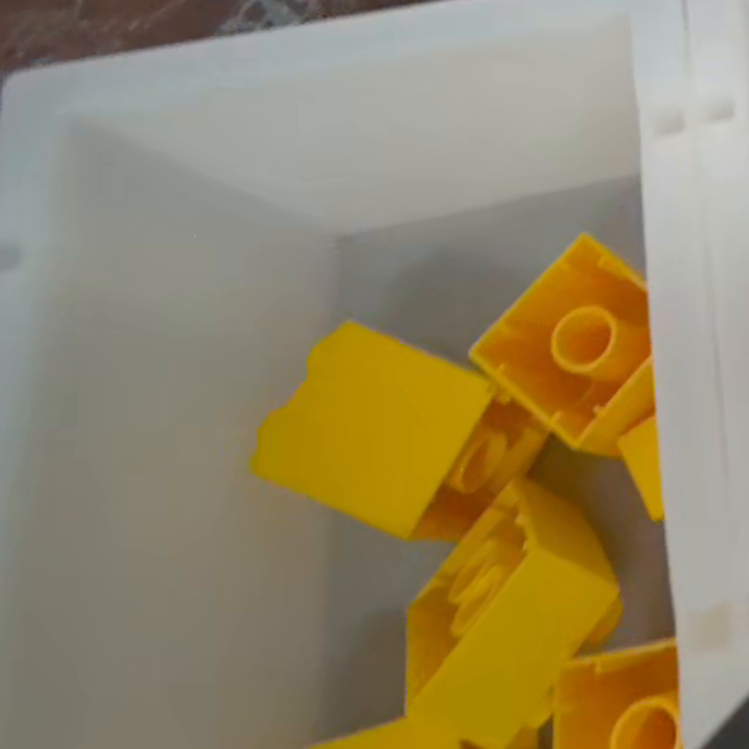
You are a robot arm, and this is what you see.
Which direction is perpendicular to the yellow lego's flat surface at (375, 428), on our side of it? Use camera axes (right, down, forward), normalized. (-0.52, -0.20, -0.83)
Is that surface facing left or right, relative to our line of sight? Left.
